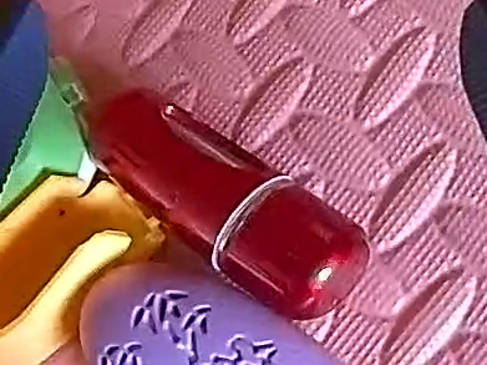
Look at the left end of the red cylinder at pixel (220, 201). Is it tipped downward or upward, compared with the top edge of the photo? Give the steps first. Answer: Ends: left (98, 100); right (347, 293)
Result: Up
